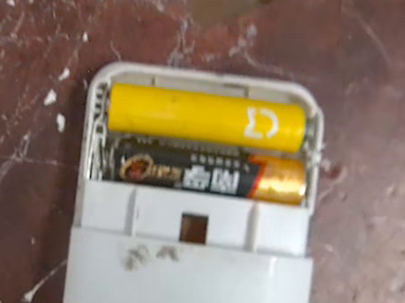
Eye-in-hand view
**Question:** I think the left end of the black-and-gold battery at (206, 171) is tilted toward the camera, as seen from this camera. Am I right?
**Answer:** Yes.

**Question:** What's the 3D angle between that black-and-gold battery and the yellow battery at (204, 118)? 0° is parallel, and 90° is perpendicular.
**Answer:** 2 degrees.

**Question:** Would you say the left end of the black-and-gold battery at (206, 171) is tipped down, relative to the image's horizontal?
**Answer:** No.

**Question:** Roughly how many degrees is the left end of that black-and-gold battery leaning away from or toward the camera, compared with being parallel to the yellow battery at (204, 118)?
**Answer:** Toward the camera by 1 degree.

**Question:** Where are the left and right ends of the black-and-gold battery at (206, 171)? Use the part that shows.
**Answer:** (111, 158) and (306, 185)

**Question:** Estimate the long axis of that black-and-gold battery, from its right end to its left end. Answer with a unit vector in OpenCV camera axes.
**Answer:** (-0.98, -0.13, -0.14)

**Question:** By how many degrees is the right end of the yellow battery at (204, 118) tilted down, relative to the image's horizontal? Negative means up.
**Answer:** 9

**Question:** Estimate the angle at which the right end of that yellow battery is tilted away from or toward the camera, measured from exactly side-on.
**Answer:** Away from the camera by 7 degrees.

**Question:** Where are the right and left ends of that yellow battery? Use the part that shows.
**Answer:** (304, 134) and (109, 103)

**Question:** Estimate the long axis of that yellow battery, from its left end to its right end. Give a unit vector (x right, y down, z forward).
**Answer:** (0.98, 0.15, 0.12)

